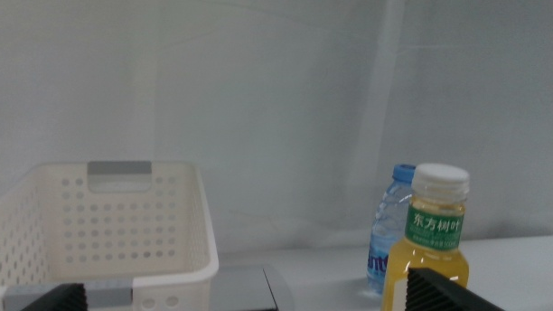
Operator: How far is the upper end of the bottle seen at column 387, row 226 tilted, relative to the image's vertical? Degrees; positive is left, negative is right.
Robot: -17
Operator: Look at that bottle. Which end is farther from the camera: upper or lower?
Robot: Lower.
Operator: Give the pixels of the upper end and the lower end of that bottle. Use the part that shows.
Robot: column 406, row 163 and column 367, row 290
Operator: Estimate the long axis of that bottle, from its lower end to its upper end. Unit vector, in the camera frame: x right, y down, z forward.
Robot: (0.26, -0.96, -0.12)
